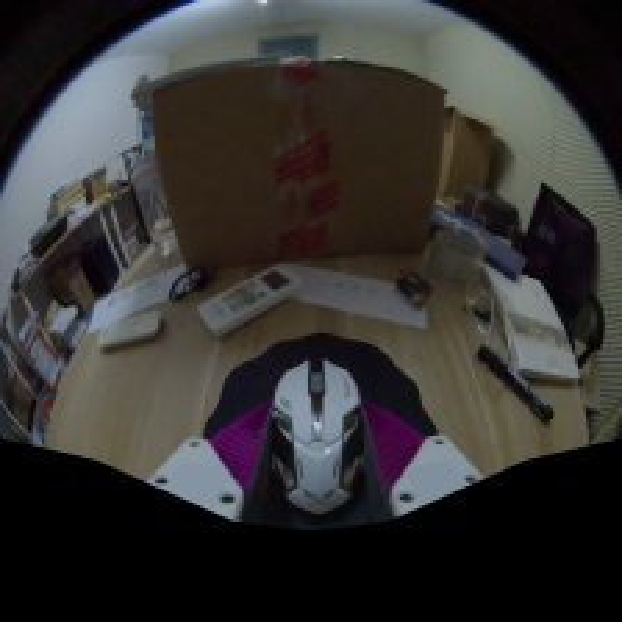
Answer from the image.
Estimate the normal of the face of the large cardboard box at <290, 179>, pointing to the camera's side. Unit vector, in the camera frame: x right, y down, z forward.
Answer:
x=0.13, y=0.69, z=-0.71
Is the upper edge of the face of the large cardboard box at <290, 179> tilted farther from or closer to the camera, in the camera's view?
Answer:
closer to the camera
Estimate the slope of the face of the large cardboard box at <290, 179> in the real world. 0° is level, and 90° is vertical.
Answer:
89 deg
